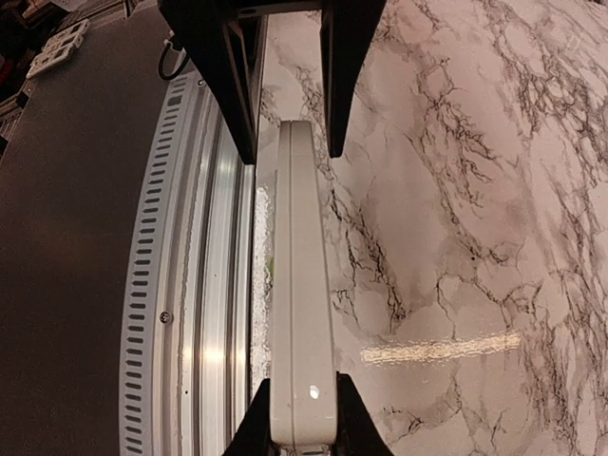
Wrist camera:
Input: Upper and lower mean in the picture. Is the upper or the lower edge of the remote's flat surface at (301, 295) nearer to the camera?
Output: lower
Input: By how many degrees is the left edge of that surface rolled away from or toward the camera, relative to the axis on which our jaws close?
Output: 0 deg
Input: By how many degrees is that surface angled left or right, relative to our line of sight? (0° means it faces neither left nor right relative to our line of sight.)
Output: 1 deg right
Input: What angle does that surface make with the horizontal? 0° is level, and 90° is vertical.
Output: 22 deg
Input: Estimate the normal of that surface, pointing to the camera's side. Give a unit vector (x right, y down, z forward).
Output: x=0.01, y=-0.67, z=-0.75
